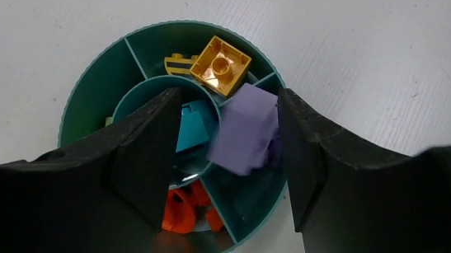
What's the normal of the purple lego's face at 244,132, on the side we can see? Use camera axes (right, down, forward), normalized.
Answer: [0.02, -0.15, -0.99]
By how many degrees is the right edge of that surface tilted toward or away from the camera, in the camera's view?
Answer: away from the camera by 4 degrees
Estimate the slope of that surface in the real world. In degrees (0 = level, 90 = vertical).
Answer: 7 degrees
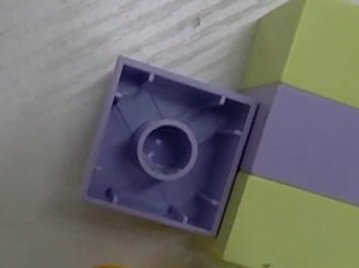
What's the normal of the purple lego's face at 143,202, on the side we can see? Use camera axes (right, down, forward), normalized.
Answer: [0.15, 0.01, -0.99]
